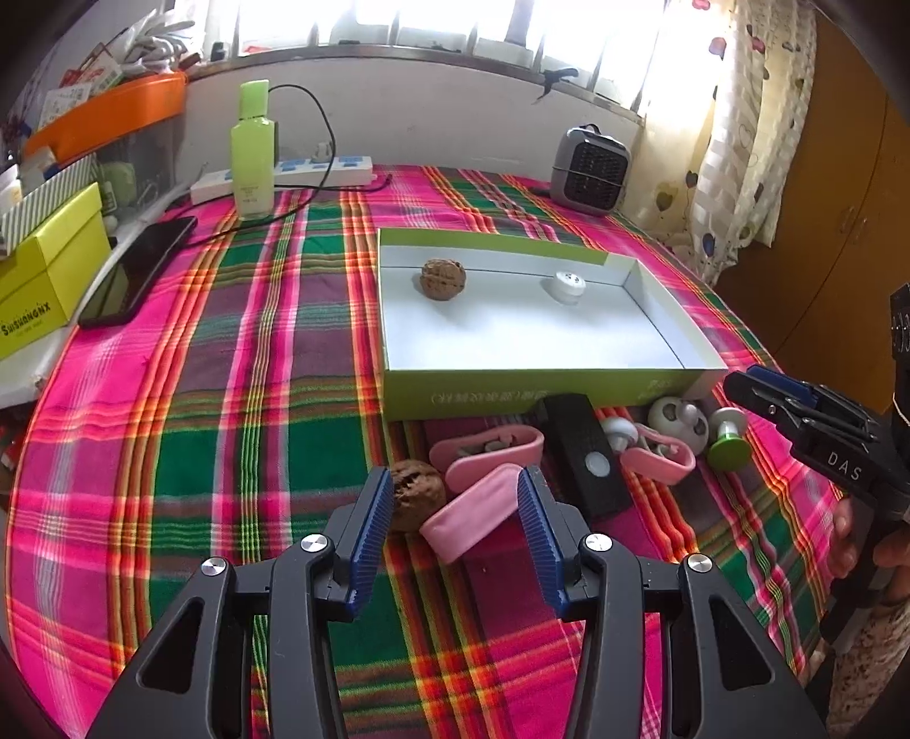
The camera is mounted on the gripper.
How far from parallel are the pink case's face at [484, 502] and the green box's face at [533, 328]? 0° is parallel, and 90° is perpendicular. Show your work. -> Normal (right, down, forward): [0.27, -0.57, -0.78]
Other normal: [0.17, -0.67, -0.72]
Result: 8°
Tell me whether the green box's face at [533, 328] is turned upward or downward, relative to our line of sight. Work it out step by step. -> Normal (right, down, forward): [0.17, -0.67, -0.72]
Result: up
